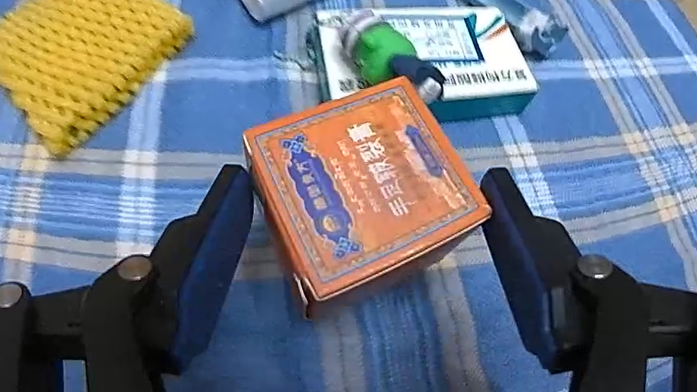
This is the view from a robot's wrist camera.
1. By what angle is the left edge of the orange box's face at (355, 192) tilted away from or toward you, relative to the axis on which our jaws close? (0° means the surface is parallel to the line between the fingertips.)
Toward by 7 degrees.
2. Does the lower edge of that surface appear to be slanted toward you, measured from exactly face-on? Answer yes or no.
Yes.
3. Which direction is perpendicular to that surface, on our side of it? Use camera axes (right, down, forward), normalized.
(0.09, -0.35, -0.93)
